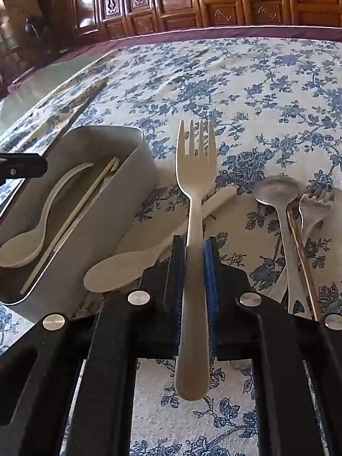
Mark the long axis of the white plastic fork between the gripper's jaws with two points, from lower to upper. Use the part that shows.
(191, 400) and (199, 120)
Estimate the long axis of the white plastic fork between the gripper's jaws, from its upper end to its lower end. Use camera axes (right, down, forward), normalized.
[-0.09, 0.75, -0.66]
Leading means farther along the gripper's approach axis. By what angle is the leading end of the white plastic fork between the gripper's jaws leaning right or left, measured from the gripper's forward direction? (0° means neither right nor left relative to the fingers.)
2° right
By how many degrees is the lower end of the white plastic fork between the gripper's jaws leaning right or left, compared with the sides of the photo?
2° left
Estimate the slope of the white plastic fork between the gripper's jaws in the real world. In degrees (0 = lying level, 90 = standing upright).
6°
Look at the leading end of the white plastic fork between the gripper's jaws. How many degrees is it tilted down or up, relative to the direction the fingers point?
23° up
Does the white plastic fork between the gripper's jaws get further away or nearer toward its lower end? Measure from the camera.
nearer
